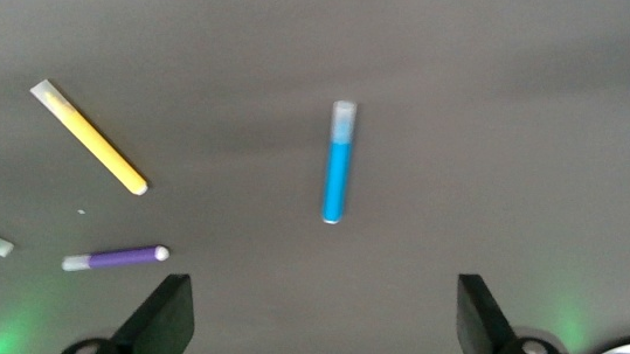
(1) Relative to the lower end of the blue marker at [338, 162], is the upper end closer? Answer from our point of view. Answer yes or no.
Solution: yes
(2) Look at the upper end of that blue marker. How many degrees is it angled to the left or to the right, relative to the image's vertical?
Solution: to the right by 7 degrees
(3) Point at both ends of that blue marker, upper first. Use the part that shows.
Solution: [346, 101] and [331, 223]
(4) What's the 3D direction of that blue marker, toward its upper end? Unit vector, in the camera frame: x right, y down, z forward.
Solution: (0.06, -0.78, -0.62)
